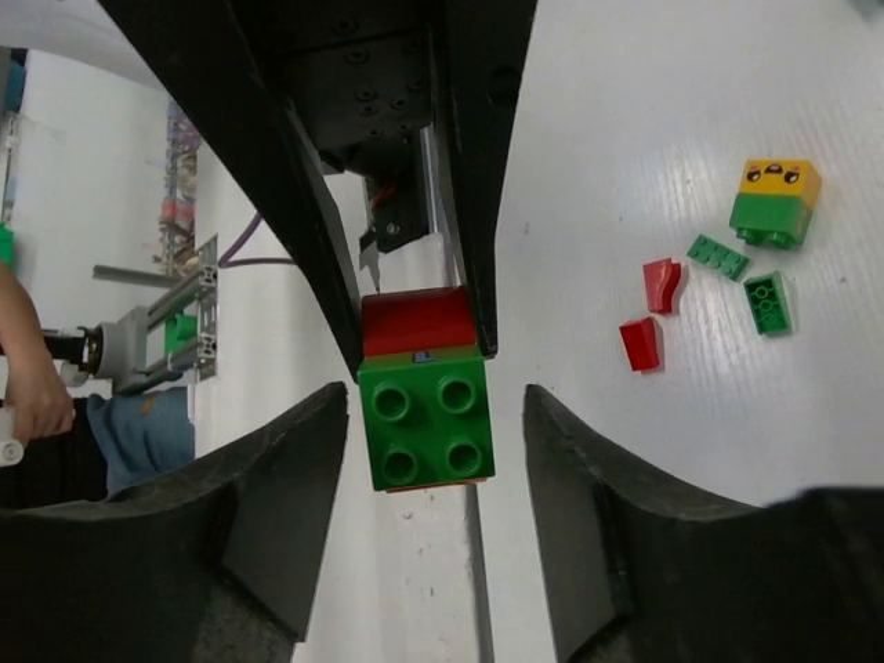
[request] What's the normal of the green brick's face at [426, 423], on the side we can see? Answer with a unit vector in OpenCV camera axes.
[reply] [-0.01, 0.14, -0.99]
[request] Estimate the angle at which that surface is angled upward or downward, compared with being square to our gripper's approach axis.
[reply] 42 deg upward.
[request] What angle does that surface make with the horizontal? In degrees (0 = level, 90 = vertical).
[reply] 47 deg.
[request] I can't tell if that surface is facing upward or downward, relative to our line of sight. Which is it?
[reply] Downward.
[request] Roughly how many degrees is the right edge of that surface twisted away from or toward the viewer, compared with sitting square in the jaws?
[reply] 1 deg away from the viewer.
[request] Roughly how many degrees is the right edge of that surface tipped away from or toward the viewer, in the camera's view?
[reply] 3 deg toward the viewer.
